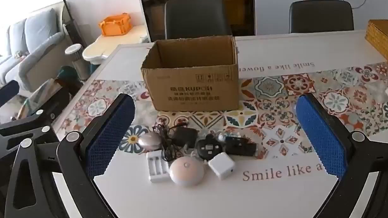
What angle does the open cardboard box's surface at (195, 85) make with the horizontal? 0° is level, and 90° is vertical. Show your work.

Normal (right, down, forward): (-0.12, 0.75, -0.65)
Up: (-0.16, -0.68, -0.72)
Result: 89 degrees.

